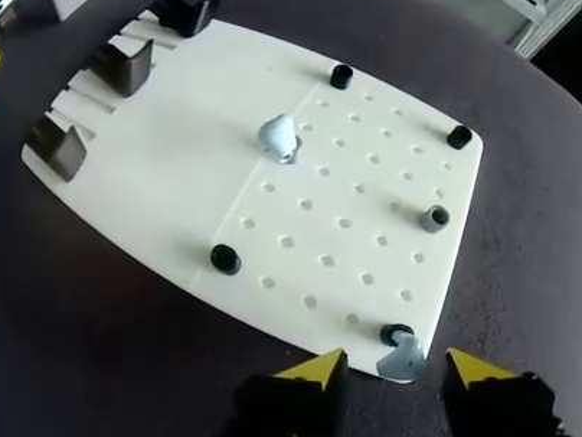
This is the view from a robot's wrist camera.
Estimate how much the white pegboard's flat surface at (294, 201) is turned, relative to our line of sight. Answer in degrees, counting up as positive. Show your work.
Normal (right, down, forward): (0.03, -0.34, -0.94)
Result: 23
